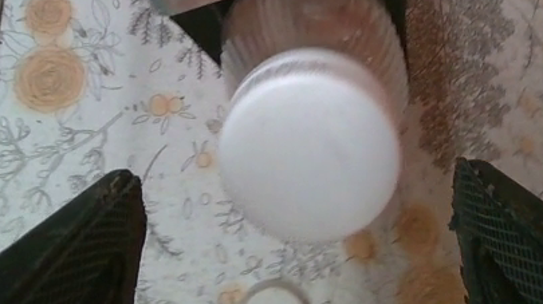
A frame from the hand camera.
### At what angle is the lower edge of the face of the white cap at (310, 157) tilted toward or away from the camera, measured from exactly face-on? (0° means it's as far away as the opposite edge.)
32 deg away.

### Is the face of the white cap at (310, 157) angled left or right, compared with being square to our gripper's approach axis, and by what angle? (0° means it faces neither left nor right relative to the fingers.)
1 deg right.

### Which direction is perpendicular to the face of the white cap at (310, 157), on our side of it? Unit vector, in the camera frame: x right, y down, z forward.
[-0.02, 0.53, -0.85]

